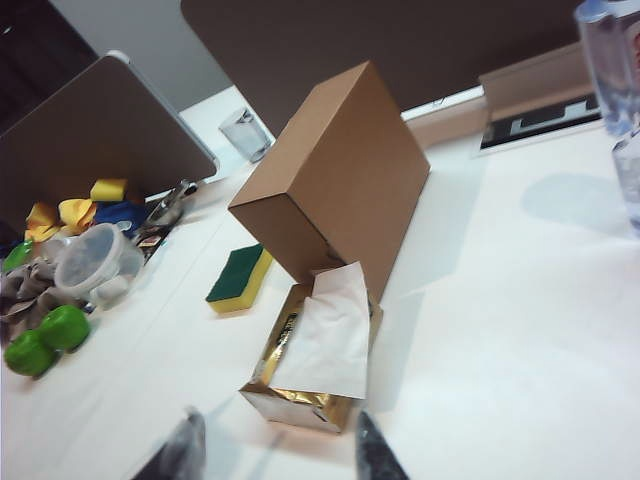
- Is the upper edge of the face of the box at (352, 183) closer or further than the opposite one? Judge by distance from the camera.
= further
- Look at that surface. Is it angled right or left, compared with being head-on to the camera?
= right
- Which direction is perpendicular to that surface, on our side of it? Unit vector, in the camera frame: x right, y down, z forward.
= x=0.74, y=-0.11, z=-0.67
